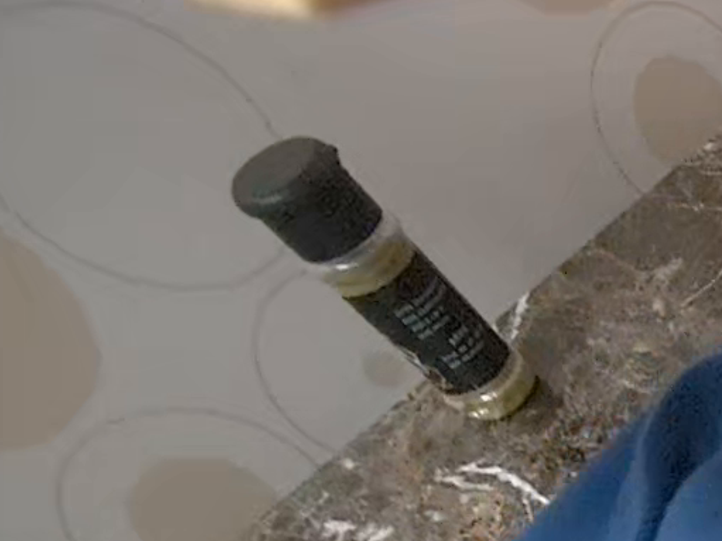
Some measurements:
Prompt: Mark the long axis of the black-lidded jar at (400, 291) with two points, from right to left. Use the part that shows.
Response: (518, 408) and (259, 151)

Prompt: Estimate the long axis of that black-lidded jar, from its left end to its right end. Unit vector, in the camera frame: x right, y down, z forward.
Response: (0.62, 0.69, 0.37)

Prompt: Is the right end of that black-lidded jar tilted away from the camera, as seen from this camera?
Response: yep

